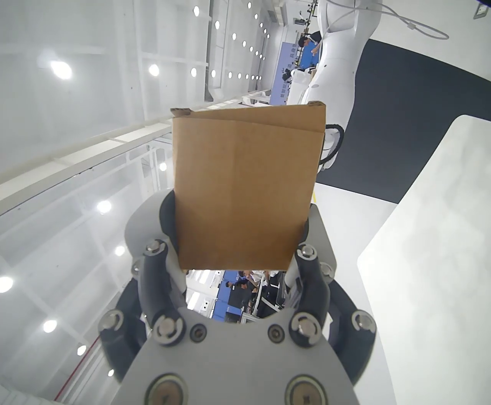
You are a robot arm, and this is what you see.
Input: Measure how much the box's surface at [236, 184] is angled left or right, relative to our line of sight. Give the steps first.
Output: Normal (right, down, forward): x=0.05, y=0.20, z=-0.98
Result: 0°
